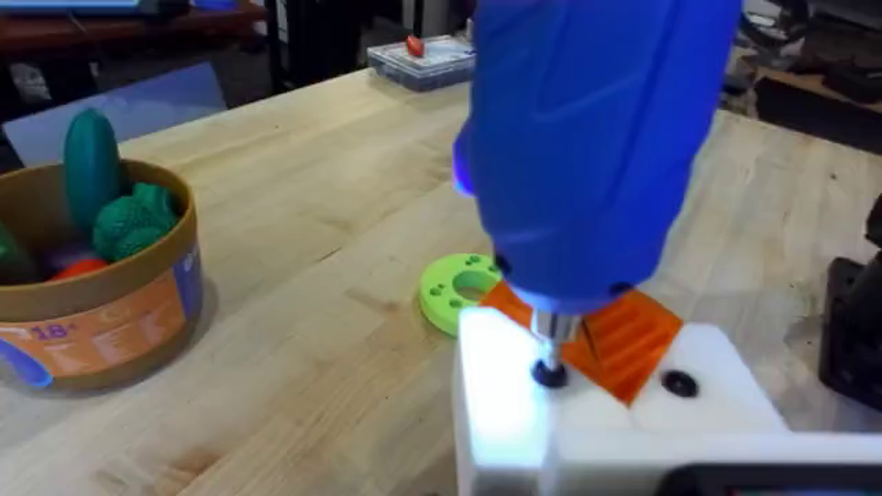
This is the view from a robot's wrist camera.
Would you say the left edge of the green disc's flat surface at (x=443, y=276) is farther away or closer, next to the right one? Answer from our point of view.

closer

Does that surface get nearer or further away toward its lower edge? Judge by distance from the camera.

nearer

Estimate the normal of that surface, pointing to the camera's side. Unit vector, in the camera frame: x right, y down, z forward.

(0.09, -0.79, -0.61)

